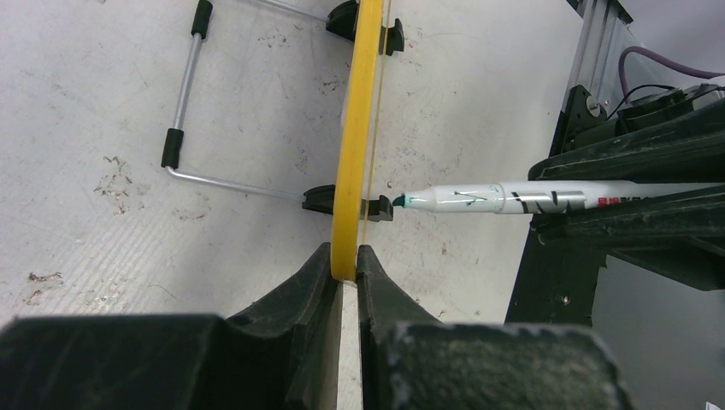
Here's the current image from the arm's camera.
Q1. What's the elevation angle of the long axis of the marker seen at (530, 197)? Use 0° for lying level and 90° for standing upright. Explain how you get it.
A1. Ends: right (722, 188); left (392, 203)
Axis, left to right (right, down, forward): x=0.99, y=-0.04, z=0.16
Up: x=0.47, y=-0.16, z=-0.87
Result: 19 deg.

